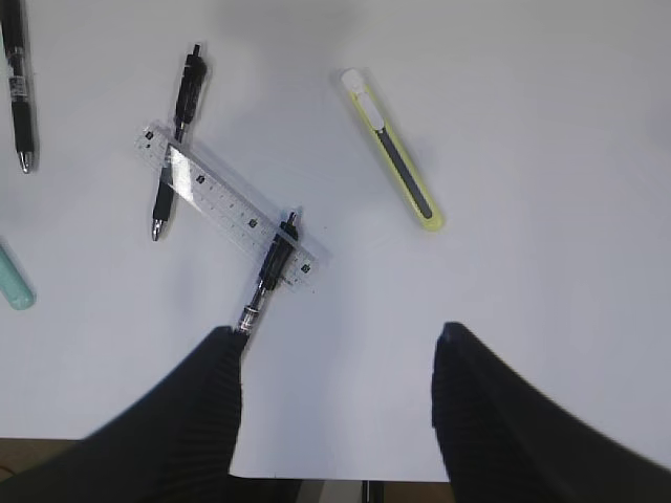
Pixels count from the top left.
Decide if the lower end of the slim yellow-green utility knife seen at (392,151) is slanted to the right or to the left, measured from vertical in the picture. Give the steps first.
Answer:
Ends: lower (437,230); upper (346,70)
Result: Right
